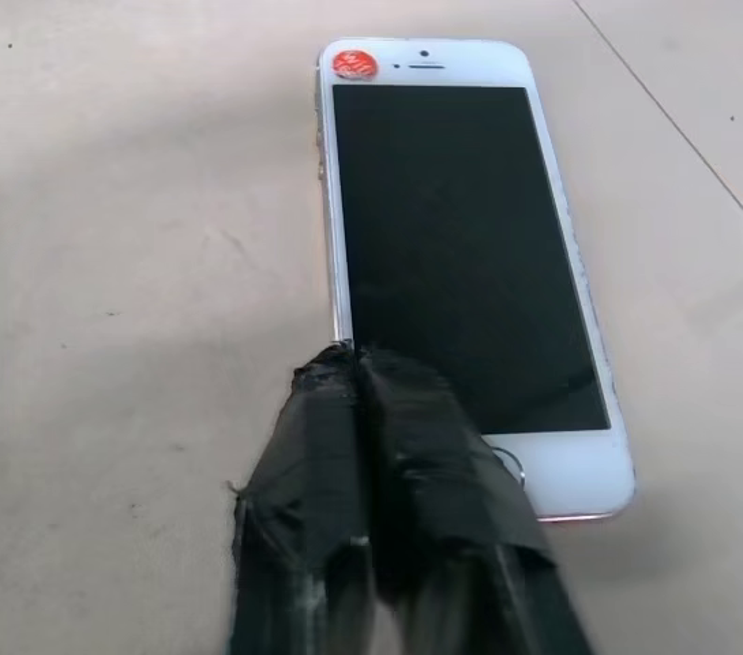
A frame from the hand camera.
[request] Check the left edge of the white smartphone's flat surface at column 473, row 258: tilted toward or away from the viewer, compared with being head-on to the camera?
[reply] toward
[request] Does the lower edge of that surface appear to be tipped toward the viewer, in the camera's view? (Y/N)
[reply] Y
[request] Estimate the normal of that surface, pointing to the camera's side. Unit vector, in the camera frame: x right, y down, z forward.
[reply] [0.17, -0.39, -0.91]
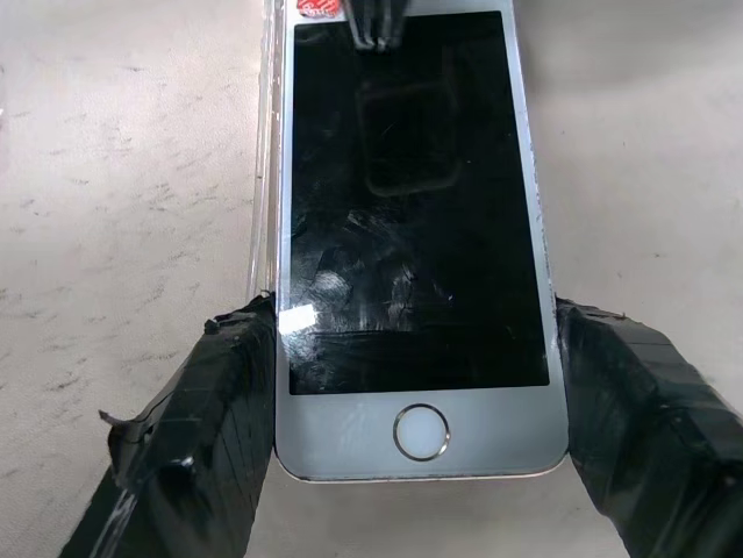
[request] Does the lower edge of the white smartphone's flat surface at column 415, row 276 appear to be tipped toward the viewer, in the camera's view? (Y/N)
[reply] Y
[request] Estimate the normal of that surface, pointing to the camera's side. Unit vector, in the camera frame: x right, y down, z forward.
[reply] [-0.05, -0.25, -0.97]
